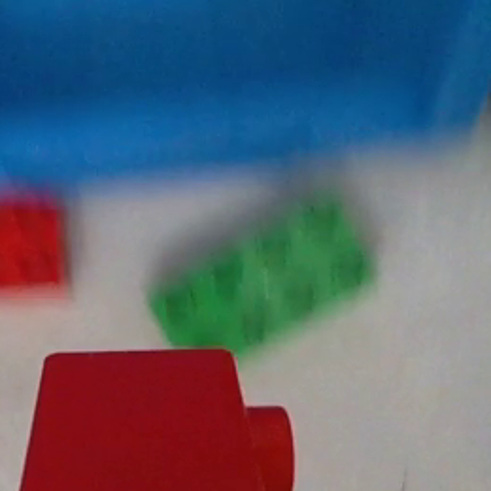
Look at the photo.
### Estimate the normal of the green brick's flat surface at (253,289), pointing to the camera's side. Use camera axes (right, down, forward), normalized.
(0.09, -0.06, -0.99)

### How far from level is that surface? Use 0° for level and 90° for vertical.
3 deg

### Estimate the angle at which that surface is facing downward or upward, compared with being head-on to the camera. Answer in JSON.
{"direction": "none", "degrees": 0}

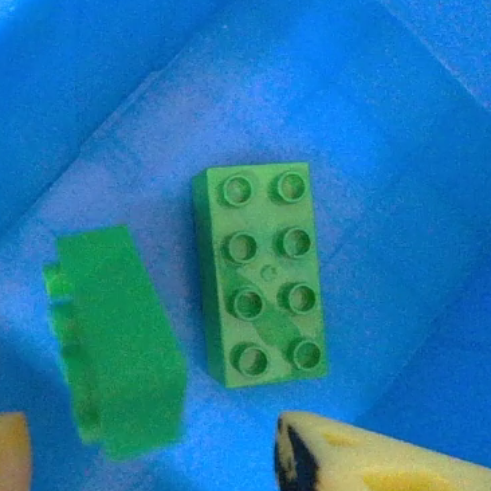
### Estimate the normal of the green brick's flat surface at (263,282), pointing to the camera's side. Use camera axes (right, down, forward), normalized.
(0.34, -0.04, -0.94)

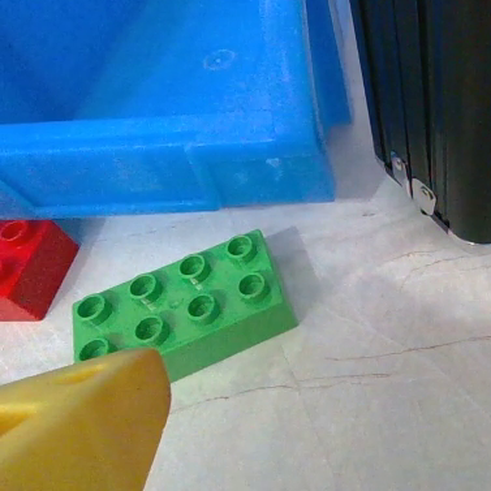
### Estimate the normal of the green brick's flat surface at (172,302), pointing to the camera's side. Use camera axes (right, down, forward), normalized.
(-0.29, -0.55, -0.78)

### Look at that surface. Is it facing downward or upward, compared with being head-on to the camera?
up

